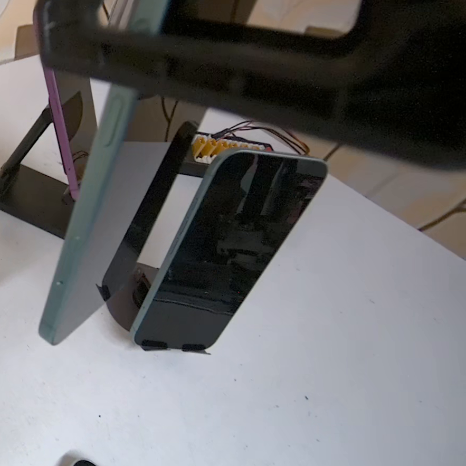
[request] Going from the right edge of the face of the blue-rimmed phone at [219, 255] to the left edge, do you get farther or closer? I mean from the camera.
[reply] Closer
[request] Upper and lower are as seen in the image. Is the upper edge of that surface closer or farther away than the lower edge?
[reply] Closer
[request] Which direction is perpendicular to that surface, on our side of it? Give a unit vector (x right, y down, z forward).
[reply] x=0.51, y=0.48, z=-0.72
